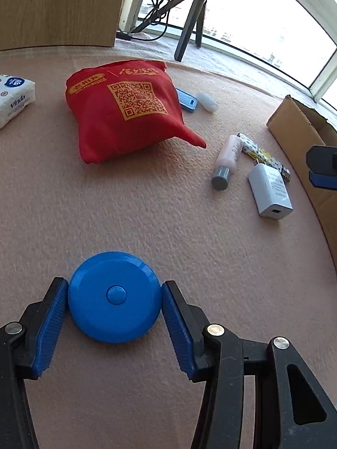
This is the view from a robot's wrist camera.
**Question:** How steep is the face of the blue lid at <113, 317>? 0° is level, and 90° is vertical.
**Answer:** 12 degrees

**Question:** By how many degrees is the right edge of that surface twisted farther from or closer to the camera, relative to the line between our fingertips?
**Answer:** 2 degrees farther from the camera

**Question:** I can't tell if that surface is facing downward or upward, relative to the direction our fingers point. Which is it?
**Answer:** Upward

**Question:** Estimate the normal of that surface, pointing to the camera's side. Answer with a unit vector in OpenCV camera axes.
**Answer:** [0.27, -0.31, -0.91]

